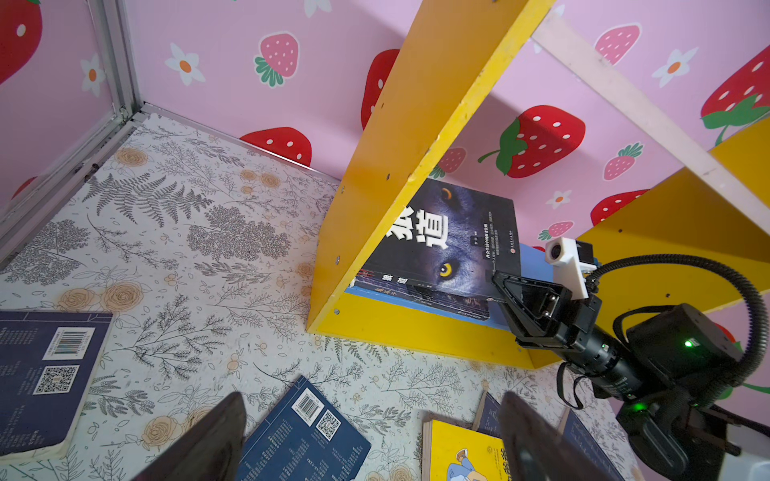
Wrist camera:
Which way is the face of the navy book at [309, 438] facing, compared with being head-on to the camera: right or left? Right.
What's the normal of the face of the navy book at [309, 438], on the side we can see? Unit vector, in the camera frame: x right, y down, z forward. x=0.44, y=-0.61, z=-0.66
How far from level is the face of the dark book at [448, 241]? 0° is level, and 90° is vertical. 21 degrees.
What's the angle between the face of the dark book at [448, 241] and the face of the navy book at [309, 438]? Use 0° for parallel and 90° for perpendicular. 21 degrees.
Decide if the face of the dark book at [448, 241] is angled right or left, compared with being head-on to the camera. Right.
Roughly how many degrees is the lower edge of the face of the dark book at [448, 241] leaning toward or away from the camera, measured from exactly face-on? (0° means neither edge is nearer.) 26 degrees toward.
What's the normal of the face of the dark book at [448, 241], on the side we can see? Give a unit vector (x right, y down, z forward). x=0.24, y=-0.40, z=-0.89
